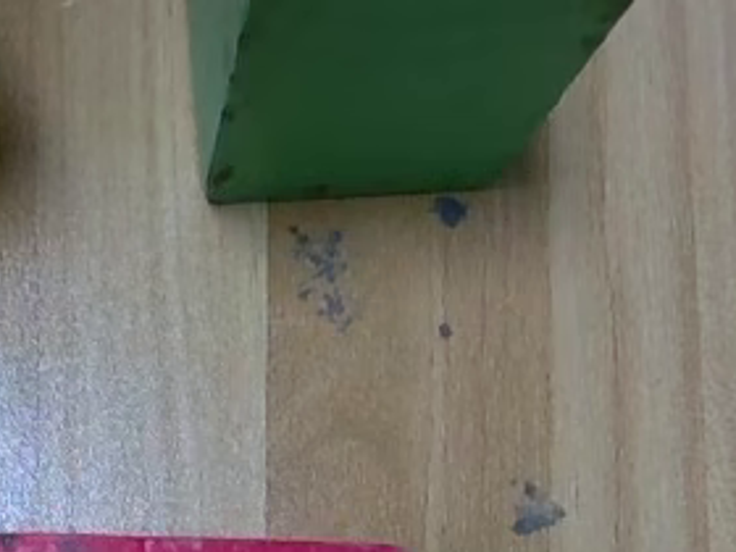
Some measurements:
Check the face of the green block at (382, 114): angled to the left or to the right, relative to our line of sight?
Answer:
right
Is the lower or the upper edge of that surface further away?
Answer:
lower
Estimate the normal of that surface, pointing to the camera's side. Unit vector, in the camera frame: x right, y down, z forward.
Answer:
[0.16, 0.85, -0.50]
